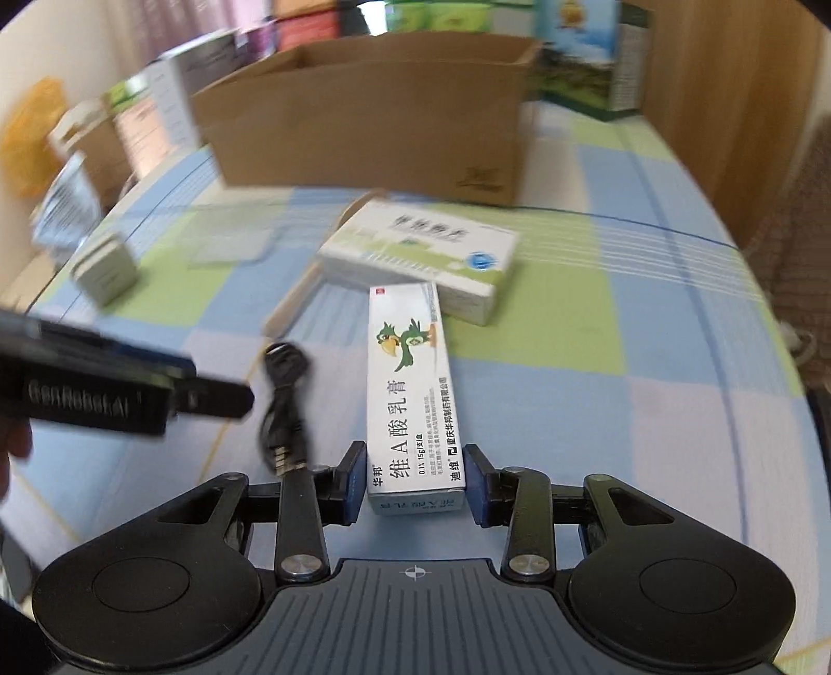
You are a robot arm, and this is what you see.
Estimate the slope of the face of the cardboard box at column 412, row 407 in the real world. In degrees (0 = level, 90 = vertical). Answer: 3°
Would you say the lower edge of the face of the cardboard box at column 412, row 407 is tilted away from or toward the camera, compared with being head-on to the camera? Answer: toward
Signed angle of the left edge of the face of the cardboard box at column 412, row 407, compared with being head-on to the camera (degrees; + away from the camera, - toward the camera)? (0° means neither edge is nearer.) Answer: 6
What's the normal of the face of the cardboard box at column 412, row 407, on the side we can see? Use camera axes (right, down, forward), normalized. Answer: [-0.08, -0.67, -0.74]
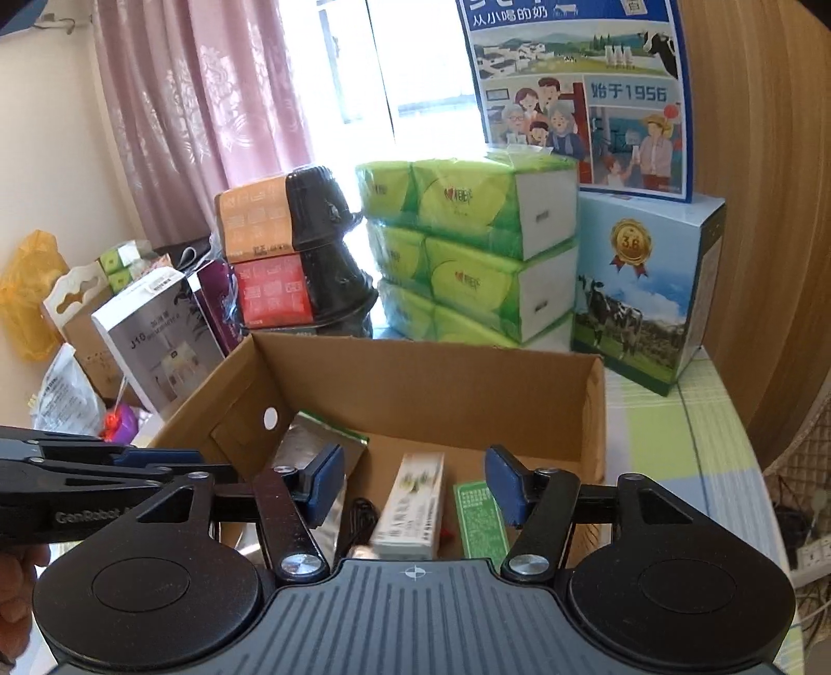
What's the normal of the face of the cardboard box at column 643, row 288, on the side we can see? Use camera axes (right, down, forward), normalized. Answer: [-0.78, 0.45, -0.43]
